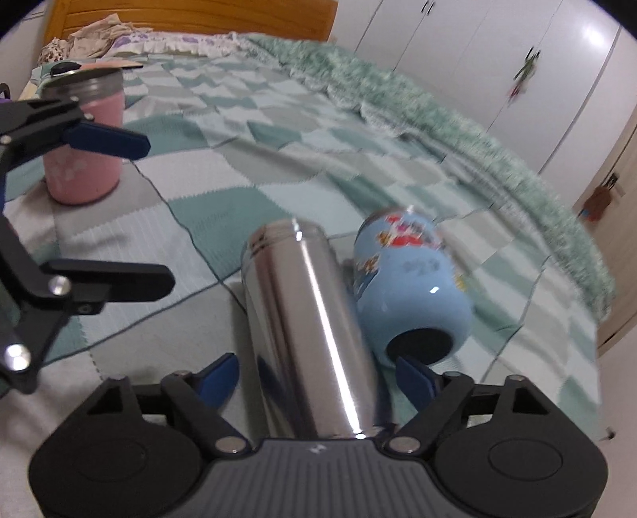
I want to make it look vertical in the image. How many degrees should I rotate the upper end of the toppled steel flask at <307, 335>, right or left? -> Turn it 18° right.
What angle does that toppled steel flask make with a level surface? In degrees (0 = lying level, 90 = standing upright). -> 2°.
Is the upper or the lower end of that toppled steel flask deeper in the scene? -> Upper.
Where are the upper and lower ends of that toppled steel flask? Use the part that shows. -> <273, 222> and <344, 447>
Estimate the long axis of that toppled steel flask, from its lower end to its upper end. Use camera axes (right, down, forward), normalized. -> [-0.29, -0.73, 0.61]
